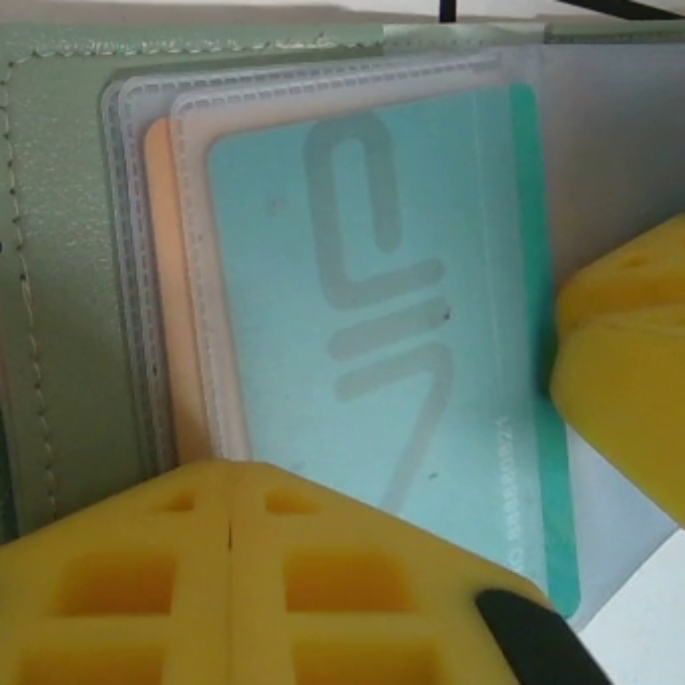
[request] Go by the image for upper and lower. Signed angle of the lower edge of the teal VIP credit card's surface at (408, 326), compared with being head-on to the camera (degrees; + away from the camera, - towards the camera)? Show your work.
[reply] Normal (right, down, forward): (0.67, 0.13, -0.73)
Result: 9
